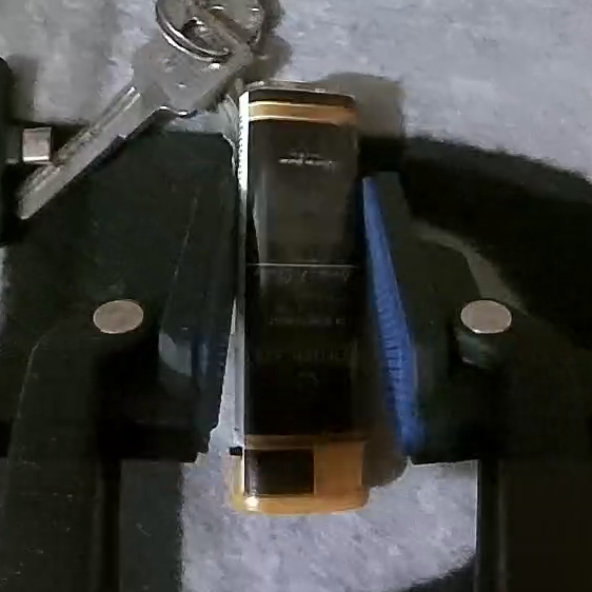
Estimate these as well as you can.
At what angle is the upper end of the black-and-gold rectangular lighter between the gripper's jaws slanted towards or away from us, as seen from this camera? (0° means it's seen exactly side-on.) 1° away
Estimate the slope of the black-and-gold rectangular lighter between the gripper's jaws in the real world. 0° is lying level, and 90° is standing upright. 4°
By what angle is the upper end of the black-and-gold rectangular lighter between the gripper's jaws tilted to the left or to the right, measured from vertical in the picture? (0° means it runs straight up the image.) 0°
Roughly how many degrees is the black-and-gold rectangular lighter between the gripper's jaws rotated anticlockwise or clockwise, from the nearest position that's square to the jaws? 0°
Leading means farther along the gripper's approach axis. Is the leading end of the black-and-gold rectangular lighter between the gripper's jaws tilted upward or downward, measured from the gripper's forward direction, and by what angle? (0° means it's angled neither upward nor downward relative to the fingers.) 51° up
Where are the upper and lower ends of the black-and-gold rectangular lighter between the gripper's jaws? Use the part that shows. column 300, row 84 and column 298, row 514
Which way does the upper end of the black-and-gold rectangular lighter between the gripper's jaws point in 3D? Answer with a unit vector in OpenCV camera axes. (0.01, -1.00, 0.03)
